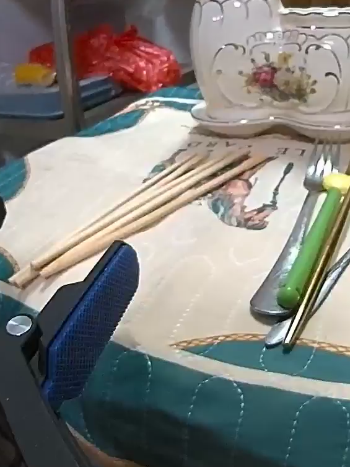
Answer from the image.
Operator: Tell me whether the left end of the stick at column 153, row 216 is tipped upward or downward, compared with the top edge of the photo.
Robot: downward
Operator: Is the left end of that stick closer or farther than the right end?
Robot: closer
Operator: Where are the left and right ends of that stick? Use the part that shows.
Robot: column 40, row 275 and column 267, row 155
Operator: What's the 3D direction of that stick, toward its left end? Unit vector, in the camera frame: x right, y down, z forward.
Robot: [-0.76, 0.45, -0.47]
